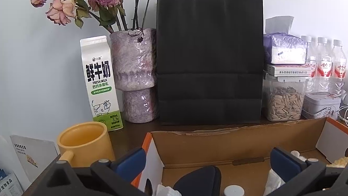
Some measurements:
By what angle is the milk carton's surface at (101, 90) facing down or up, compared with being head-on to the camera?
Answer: down by 10 degrees
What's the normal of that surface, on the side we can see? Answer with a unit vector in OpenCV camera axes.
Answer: x=0.48, y=0.21, z=-0.86
